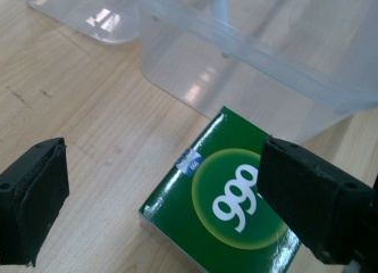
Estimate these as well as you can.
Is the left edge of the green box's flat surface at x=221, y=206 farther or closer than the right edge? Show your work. Normal (right, down, forward): x=0.18, y=-0.41, z=-0.89
Result: closer
